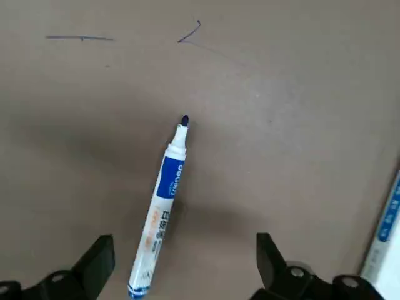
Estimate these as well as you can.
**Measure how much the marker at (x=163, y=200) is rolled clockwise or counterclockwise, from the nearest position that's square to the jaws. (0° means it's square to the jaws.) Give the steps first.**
Ends: upper (x=186, y=115); lower (x=135, y=299)
Axis, lower to upper (right, down, forward): (0.27, -0.96, -0.09)
Fingers: (0.01, -0.11, 0.99)
Result: 16° clockwise.

